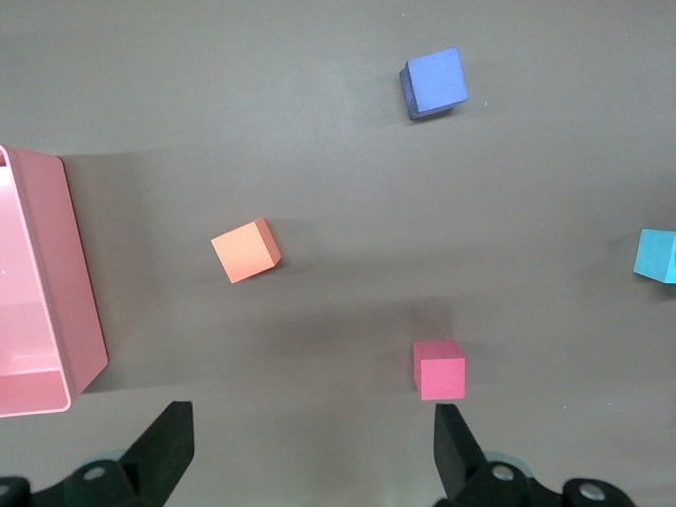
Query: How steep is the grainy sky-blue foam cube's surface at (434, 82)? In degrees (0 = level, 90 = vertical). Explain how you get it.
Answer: Normal (right, down, forward): x=-0.06, y=0.25, z=-0.97
Up: x=0.00, y=0.19, z=-0.98
Result: 5 degrees
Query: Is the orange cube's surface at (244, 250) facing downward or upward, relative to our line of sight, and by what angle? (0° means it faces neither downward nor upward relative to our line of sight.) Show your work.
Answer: Normal (right, down, forward): x=0.02, y=0.13, z=-0.99
Result: downward by 7 degrees
